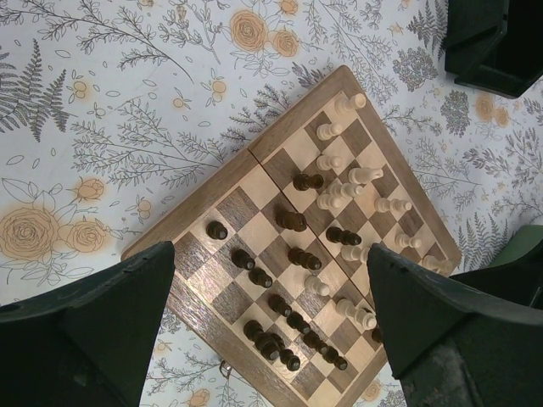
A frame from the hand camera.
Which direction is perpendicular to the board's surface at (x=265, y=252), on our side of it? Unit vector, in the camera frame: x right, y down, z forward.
(0.40, 0.04, -0.92)

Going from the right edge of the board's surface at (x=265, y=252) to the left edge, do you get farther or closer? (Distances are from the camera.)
Closer.

